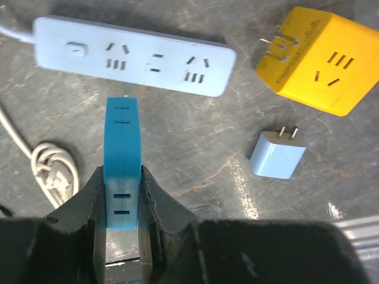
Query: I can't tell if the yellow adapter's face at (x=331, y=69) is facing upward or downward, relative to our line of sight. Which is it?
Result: down
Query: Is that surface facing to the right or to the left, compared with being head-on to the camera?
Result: right
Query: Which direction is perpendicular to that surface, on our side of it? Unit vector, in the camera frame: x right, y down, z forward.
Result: x=0.09, y=0.55, z=-0.83
